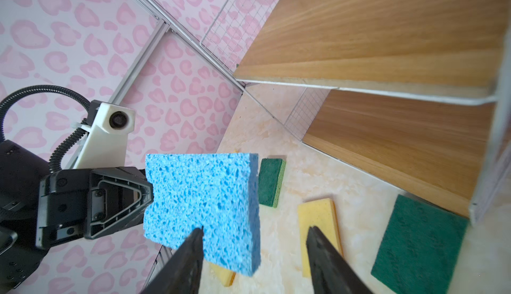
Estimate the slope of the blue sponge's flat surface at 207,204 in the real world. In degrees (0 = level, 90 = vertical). 33 deg
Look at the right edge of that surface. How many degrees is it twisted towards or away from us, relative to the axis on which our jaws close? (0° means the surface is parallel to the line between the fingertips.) 28 deg towards us
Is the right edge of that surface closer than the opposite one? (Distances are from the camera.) yep
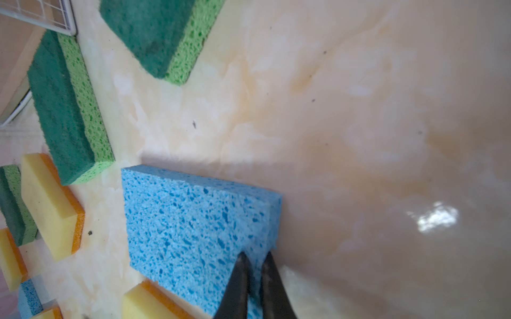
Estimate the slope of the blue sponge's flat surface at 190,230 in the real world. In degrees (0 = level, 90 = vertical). 2 deg
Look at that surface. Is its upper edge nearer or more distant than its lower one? nearer
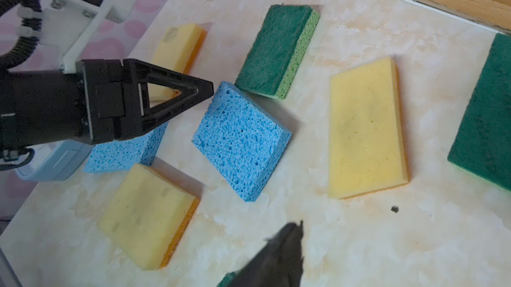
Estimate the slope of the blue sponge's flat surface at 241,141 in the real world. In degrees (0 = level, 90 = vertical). 9 deg
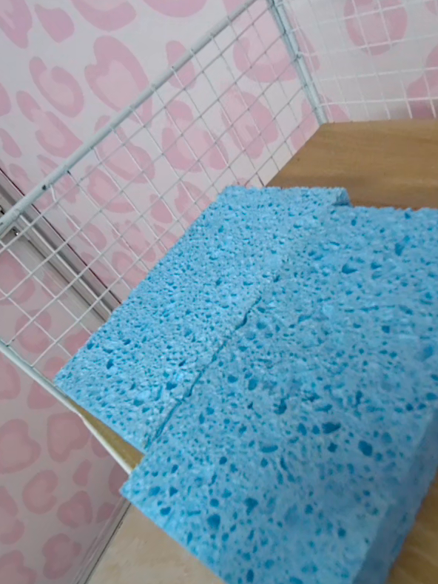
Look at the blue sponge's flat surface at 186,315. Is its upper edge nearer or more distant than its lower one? more distant
